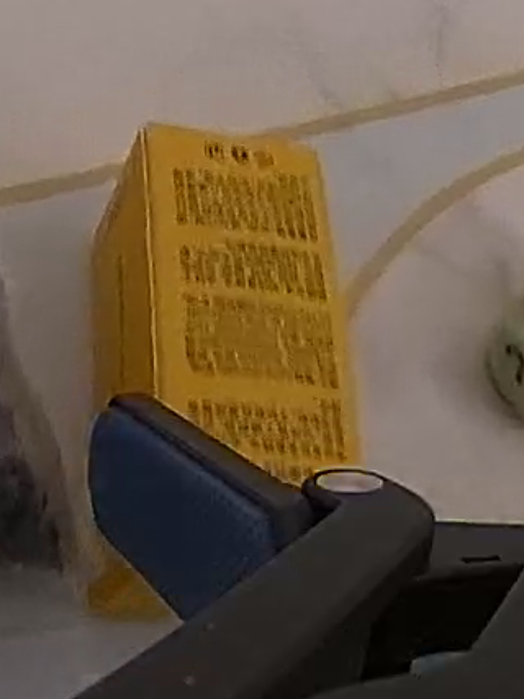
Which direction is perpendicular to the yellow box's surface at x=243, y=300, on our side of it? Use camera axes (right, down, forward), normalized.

[0.34, -0.52, -0.79]

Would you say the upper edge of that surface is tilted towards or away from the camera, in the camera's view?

Away.

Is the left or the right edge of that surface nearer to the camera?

Left.

